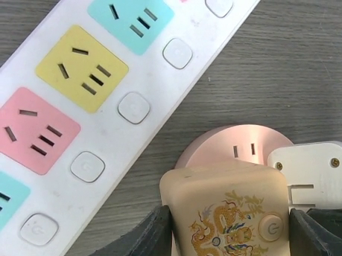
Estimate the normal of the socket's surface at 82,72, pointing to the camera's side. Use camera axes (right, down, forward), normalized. (0.16, -0.03, -0.99)
